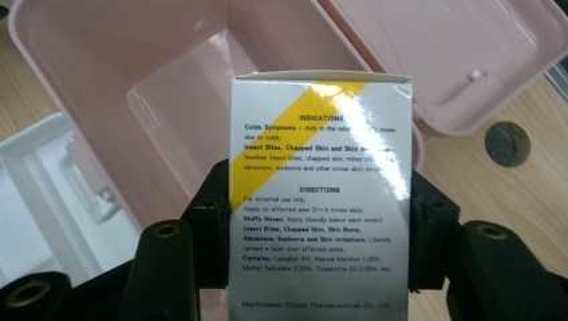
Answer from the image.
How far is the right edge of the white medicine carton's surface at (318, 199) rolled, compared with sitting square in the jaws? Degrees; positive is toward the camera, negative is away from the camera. 0
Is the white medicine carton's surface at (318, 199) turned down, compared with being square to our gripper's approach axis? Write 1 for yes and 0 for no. 0
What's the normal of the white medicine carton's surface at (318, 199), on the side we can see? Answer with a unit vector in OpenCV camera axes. [0.00, -0.02, -1.00]
